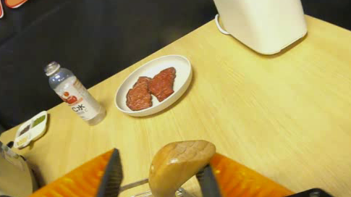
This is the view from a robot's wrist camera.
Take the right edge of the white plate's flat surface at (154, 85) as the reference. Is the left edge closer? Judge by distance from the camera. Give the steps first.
Normal (right, down, forward): [-0.45, -0.65, -0.62]
Result: No.
